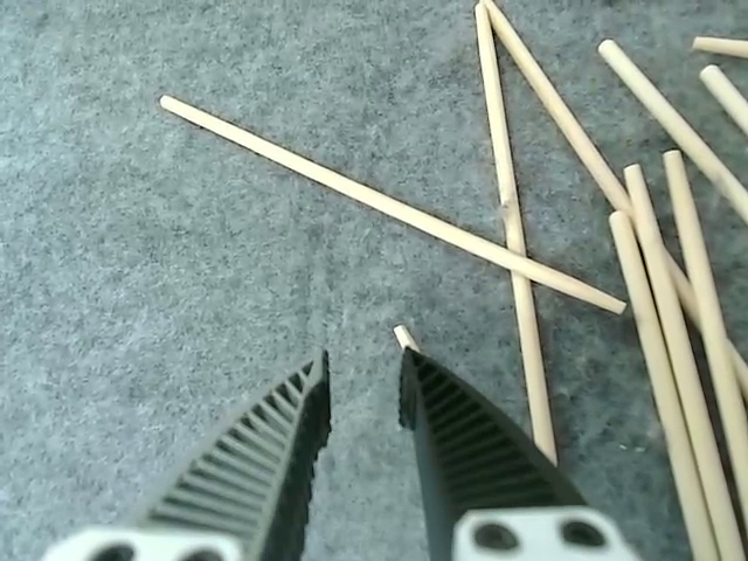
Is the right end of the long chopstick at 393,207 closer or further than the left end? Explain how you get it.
Ends: right 623,311; left 160,100
Axis, left to right (right, down, forward): (0.84, 0.43, -0.34)
Result: closer
